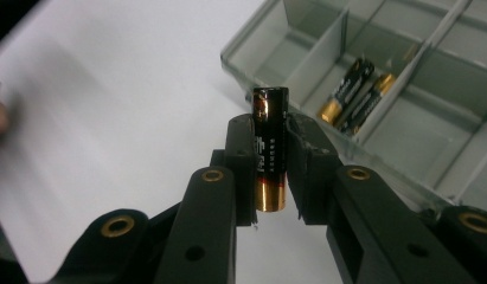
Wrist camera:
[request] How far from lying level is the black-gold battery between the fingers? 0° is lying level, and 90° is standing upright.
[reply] 31 deg
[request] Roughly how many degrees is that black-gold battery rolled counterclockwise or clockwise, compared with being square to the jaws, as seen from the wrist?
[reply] CCW by 2 deg
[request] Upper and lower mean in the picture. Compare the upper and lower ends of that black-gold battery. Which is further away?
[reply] Lower
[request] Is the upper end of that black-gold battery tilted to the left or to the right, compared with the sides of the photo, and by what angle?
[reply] Left by 1 deg
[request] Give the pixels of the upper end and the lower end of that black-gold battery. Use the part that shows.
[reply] x=270, y=87 and x=272, y=211
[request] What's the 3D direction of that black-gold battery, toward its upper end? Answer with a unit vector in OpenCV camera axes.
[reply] x=-0.04, y=-0.97, z=-0.23
